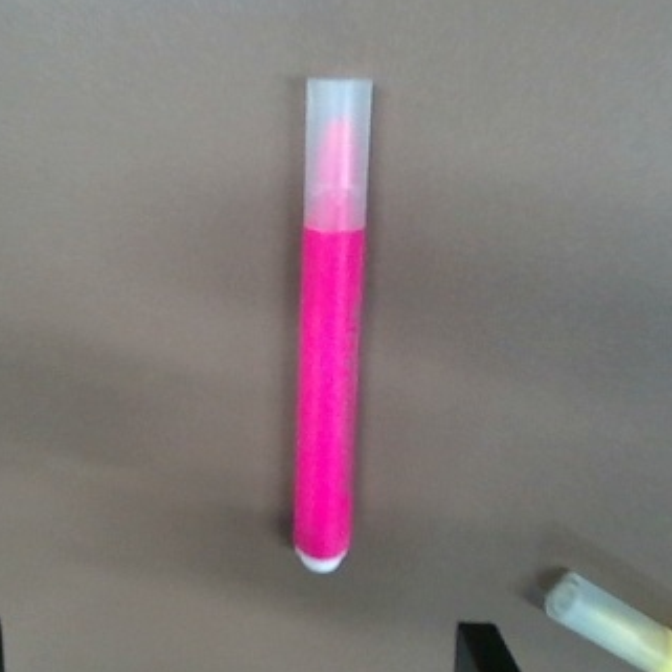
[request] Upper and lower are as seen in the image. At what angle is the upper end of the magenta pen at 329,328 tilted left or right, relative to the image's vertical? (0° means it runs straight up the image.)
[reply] 2° right
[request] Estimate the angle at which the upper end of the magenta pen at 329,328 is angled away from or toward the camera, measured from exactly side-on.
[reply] 20° toward
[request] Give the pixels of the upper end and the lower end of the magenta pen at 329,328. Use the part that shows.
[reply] 340,79 and 319,572
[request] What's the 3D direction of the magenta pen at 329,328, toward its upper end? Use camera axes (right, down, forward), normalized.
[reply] [0.04, -0.95, -0.32]
